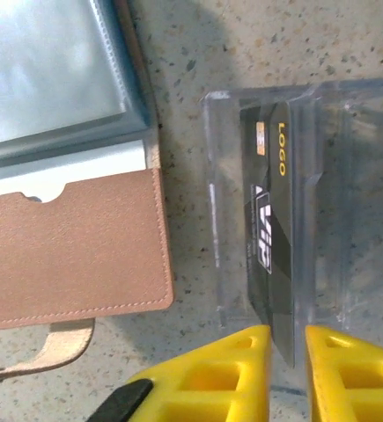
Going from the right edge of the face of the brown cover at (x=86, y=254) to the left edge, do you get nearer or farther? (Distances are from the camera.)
farther
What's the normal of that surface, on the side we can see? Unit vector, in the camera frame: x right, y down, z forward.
x=-0.37, y=-0.05, z=-0.93
